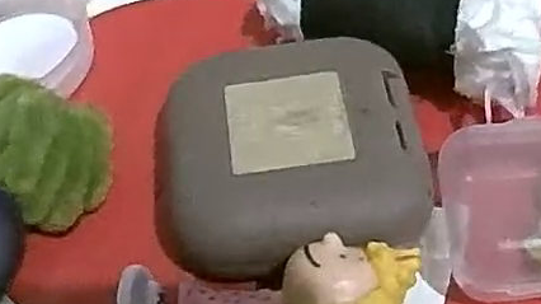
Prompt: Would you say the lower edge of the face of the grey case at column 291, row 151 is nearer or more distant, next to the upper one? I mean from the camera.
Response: nearer

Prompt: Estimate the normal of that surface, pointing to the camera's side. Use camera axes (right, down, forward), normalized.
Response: [-0.11, -0.64, -0.76]

